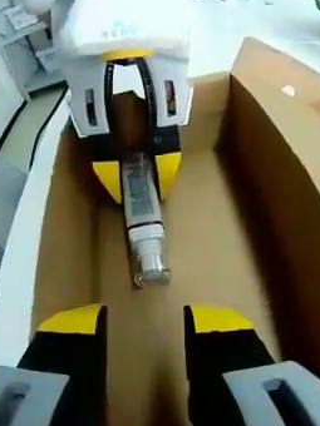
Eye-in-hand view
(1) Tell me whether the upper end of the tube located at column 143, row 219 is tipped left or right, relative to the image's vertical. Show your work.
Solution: Ends: upper column 132, row 153; lower column 153, row 285
Result: left
